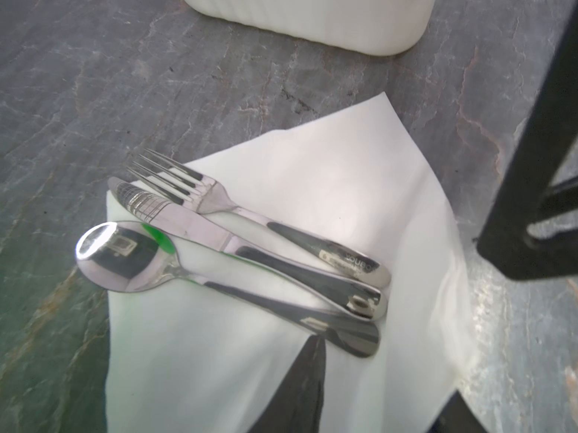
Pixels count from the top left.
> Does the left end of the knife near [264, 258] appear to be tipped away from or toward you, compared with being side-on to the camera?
away from me
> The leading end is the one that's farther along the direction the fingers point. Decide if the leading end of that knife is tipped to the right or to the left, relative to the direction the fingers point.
to the left
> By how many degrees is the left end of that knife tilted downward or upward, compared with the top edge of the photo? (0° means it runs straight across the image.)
upward by 24°
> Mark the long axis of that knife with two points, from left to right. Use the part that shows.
[103, 187] and [385, 311]
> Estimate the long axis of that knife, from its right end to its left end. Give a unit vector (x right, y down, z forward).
x=-0.86, y=-0.35, z=0.37
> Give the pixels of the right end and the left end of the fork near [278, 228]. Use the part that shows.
[390, 280] and [131, 161]
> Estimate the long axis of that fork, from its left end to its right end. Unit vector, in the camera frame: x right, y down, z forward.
x=0.85, y=0.37, z=-0.37
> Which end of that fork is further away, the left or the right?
the left end
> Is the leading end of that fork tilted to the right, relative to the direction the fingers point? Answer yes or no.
no
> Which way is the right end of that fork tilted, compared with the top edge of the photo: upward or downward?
downward
